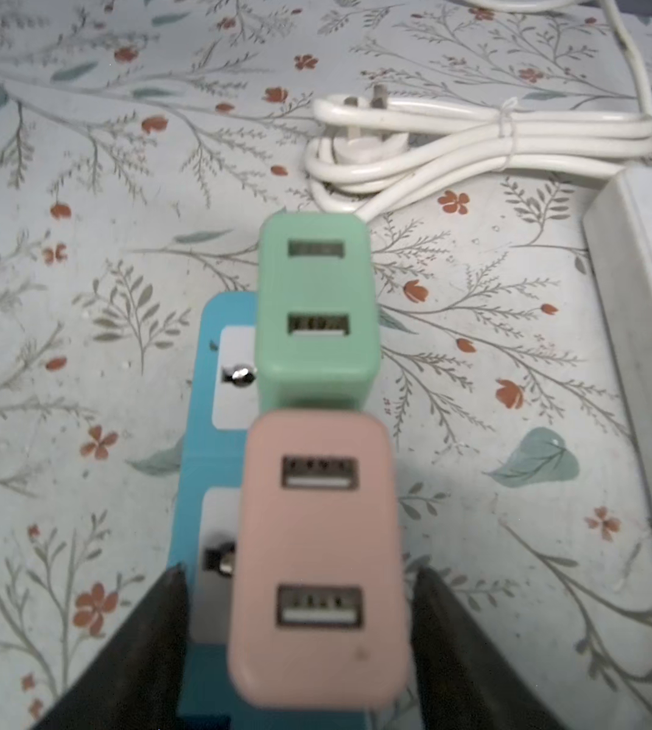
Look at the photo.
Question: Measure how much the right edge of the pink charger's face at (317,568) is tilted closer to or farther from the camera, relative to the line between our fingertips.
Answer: 1° closer to the camera

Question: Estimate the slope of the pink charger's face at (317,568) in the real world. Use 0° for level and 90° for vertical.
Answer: 2°

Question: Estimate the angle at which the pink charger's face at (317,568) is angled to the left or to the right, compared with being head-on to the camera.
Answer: 1° to the right

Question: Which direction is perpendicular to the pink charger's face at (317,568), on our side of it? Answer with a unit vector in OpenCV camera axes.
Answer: x=0.04, y=-0.46, z=-0.89

